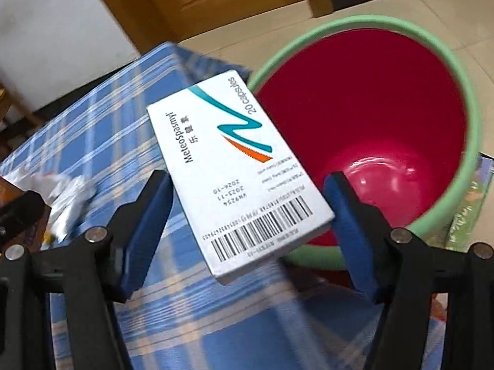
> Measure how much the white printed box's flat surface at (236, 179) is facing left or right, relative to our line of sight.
8° left.
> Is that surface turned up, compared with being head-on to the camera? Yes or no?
Yes.
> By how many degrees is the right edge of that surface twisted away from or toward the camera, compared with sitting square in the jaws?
6° toward.
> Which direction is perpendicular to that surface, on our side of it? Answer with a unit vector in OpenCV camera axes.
[-0.10, -0.43, -0.90]
